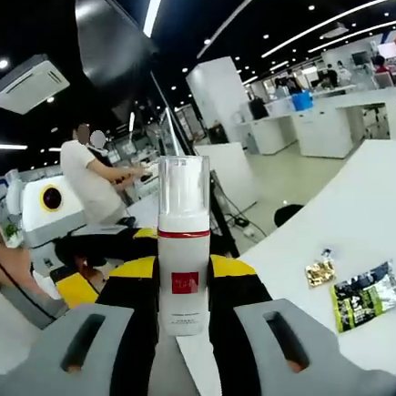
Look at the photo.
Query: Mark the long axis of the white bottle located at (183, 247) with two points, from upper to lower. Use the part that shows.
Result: (185, 156) and (181, 335)
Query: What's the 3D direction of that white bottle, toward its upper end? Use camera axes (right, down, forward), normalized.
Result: (0.03, -0.98, -0.17)
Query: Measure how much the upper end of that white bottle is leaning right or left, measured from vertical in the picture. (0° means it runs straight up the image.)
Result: 1 degree right.
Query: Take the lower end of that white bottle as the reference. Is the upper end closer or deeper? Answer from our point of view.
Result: Closer.
